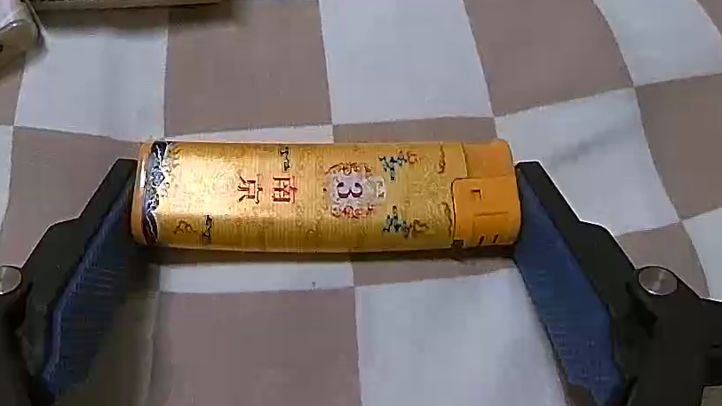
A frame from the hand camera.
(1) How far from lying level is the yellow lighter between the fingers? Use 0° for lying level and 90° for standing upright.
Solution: 0°
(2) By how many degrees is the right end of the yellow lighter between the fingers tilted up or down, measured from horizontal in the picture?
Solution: down by 1°
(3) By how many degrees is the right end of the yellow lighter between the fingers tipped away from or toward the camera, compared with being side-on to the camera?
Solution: 0°
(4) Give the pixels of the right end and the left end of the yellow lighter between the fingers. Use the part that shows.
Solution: x=519, y=196 and x=131, y=190
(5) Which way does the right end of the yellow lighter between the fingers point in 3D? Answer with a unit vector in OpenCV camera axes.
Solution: (1.00, 0.00, 0.06)
